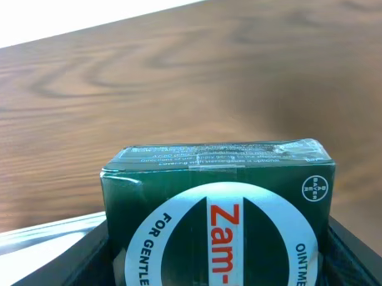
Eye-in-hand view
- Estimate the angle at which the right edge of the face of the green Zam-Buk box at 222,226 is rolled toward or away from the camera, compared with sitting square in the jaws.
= 3° away
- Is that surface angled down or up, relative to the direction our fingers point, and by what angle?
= 12° up
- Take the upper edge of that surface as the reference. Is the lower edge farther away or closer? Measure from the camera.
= Farther away
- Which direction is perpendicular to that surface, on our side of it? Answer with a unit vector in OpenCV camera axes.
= x=-0.07, y=0.25, z=-0.97
